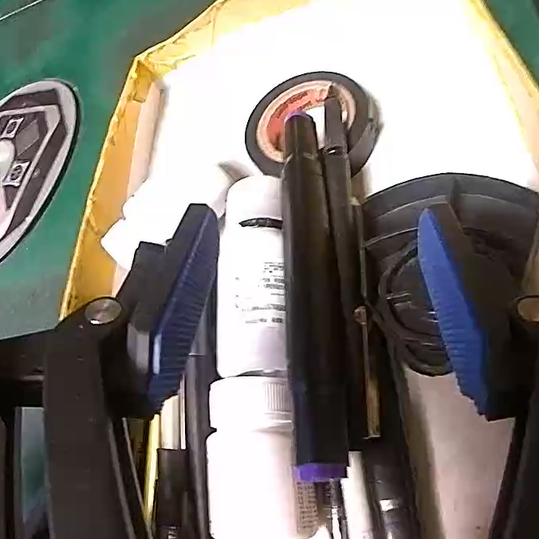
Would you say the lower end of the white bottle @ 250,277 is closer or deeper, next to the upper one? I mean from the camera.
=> Closer
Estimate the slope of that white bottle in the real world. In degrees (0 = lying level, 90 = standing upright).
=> 4°
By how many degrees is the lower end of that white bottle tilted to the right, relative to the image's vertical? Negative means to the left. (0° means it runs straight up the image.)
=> -1
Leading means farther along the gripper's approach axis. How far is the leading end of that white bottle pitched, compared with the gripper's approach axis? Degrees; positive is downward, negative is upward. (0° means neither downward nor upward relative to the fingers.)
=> -27
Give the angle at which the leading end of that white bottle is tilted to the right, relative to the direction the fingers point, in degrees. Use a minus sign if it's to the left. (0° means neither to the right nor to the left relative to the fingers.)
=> -3
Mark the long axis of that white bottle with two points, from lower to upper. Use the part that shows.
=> 249,378 and 254,175
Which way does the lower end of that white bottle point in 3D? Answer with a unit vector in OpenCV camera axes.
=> [-0.01, 0.89, -0.46]
